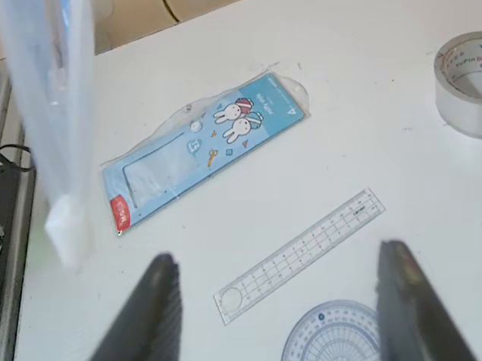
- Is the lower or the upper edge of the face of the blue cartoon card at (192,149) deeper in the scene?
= Upper.
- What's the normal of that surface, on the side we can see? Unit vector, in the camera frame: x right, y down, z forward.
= x=-0.27, y=-0.58, z=-0.77
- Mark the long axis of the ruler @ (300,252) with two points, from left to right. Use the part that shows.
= (218,311) and (377,196)
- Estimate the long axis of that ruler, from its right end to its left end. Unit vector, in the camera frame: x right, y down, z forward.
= x=-0.86, y=0.49, z=-0.09
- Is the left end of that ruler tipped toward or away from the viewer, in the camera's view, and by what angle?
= 7° toward.
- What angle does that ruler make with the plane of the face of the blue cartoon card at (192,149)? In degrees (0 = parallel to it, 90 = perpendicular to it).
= 1°.
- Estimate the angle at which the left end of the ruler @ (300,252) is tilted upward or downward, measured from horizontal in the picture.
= 36° down.
